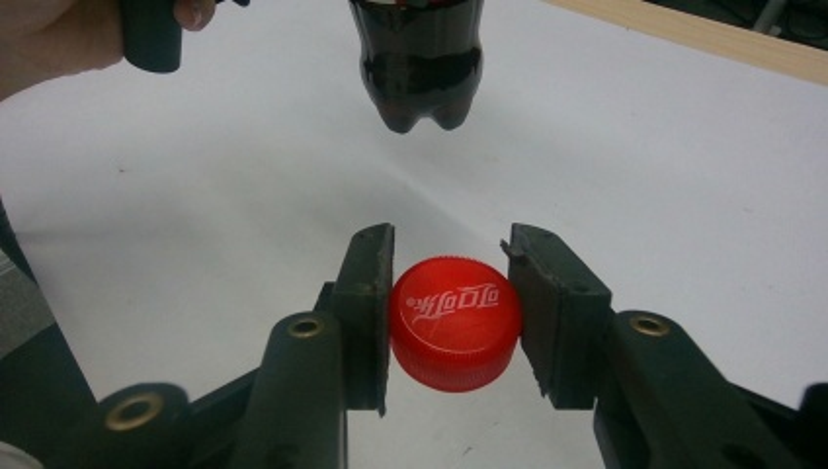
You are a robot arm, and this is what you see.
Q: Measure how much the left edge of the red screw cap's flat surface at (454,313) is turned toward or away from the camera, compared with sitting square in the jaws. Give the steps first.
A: Normal (right, down, forward): (0.01, -0.70, -0.71)
Line between the fingertips: (1.00, 0.01, 0.01)
Result: 0 deg
